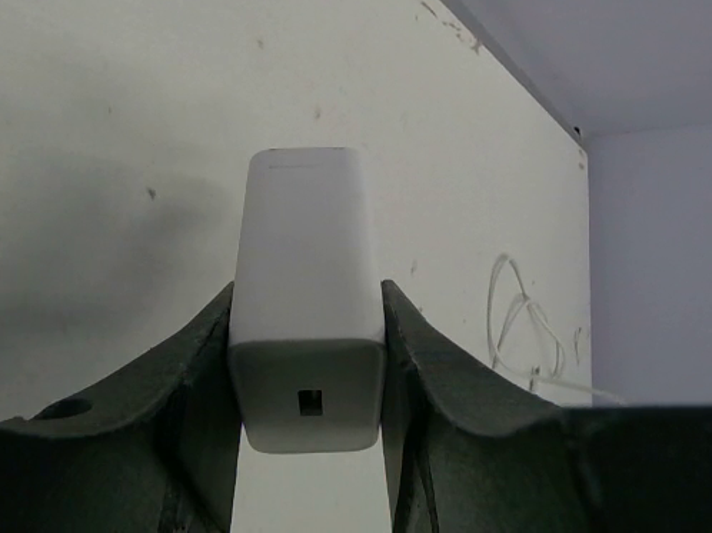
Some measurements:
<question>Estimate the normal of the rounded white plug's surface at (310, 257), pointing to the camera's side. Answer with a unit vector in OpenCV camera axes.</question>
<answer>x=0.02, y=-0.59, z=-0.81</answer>
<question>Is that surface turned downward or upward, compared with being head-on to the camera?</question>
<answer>Upward</answer>
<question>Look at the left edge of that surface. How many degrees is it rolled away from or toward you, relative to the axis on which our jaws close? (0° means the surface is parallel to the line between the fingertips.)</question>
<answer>Away from me by 1°</answer>
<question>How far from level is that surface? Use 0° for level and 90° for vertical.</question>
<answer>64°</answer>
